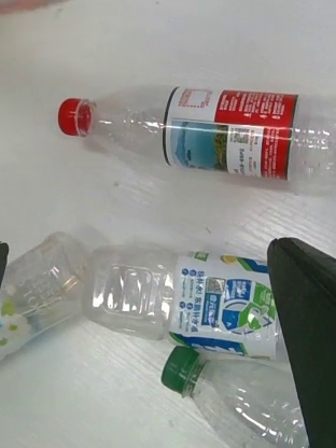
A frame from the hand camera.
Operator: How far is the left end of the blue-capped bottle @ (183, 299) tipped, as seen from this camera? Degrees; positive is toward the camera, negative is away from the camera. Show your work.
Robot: Ends: left (80, 282); right (292, 317)
Axis, right to left (right, down, forward): (-0.94, -0.10, 0.33)
Result: -17
